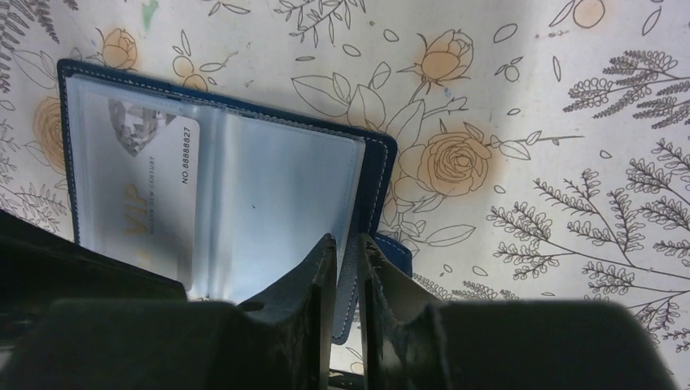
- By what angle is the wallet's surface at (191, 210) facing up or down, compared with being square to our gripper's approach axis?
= 31 deg up.
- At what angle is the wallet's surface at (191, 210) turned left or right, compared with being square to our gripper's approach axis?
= 10 deg left.
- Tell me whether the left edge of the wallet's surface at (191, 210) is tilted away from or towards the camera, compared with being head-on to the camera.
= Away.
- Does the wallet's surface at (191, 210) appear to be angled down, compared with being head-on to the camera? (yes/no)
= Yes.
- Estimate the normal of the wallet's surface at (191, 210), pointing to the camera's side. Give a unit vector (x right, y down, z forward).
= (-0.16, 0.32, -0.93)
